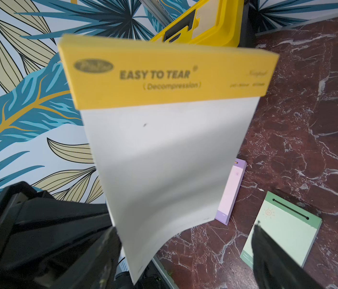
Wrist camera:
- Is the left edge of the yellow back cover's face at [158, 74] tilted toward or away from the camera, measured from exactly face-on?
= toward the camera
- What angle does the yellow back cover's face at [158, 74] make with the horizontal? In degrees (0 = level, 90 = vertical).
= 85 deg
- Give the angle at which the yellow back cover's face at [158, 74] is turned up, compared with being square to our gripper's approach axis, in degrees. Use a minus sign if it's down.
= -12
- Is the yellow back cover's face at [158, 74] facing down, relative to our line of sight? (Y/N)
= Y
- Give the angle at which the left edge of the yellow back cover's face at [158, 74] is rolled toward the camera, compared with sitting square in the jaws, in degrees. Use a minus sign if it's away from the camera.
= 21
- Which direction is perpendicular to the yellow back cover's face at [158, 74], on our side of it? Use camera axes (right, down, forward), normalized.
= x=0.28, y=0.60, z=-0.75
